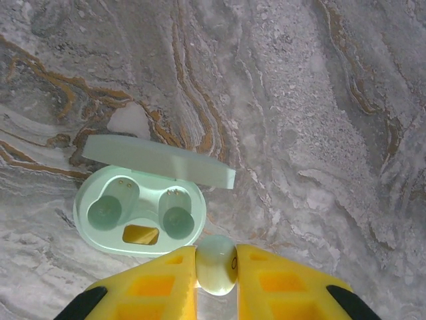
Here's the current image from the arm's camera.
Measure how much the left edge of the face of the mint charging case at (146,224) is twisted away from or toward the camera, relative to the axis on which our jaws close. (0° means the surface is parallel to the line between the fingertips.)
Toward by 20 degrees.

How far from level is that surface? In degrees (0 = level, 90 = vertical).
3 degrees.

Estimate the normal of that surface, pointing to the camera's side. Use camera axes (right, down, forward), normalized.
[0.34, 0.01, -0.94]

